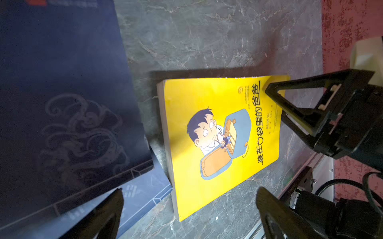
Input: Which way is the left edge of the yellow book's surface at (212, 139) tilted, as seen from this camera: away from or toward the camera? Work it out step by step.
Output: Normal (right, down, forward): (0.51, 0.14, -0.85)
Result: toward
